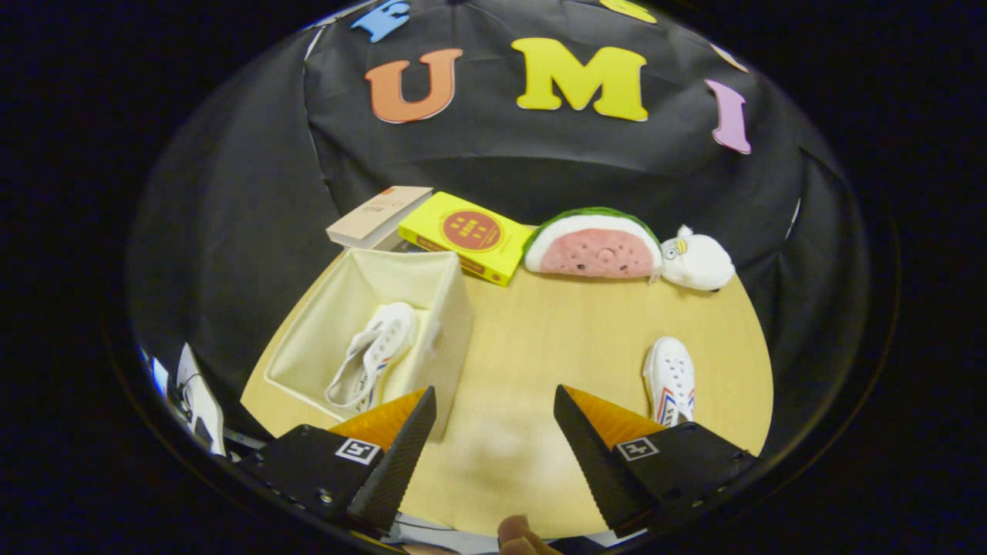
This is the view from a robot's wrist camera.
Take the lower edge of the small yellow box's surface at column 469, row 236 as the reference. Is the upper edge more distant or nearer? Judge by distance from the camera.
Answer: More distant.
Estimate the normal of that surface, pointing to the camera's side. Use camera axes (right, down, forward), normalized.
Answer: x=0.20, y=-0.57, z=-0.80
